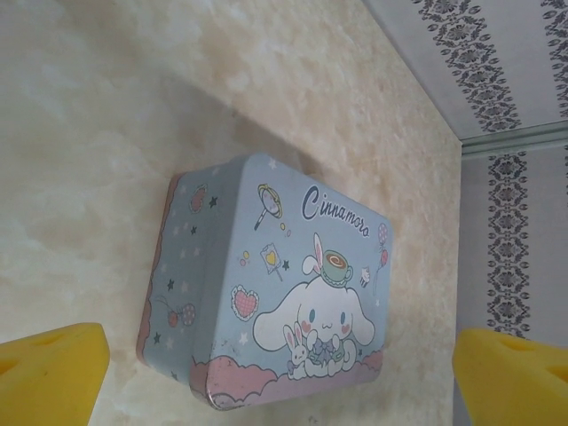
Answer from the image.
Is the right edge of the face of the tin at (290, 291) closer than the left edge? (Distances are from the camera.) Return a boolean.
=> False
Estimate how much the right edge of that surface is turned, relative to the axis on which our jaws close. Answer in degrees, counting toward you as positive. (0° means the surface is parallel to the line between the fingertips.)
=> -47
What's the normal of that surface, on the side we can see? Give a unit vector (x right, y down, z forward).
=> [0.74, -0.04, -0.67]
